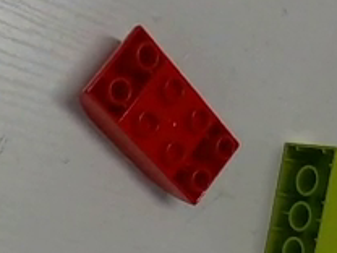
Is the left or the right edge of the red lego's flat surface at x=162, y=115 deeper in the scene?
right
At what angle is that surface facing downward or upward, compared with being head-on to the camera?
4 degrees down
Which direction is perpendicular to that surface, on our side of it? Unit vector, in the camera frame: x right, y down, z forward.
[0.52, 0.07, -0.85]
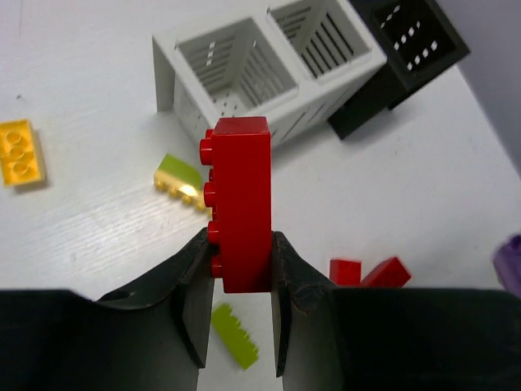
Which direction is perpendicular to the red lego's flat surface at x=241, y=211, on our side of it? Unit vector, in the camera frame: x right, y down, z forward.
[0.03, 0.35, -0.94]
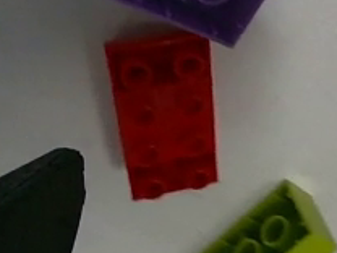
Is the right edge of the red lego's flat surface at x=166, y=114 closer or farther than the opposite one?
farther
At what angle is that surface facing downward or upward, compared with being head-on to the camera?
37 degrees down
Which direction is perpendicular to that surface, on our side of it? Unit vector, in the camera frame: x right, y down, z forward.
[0.18, 0.60, -0.78]
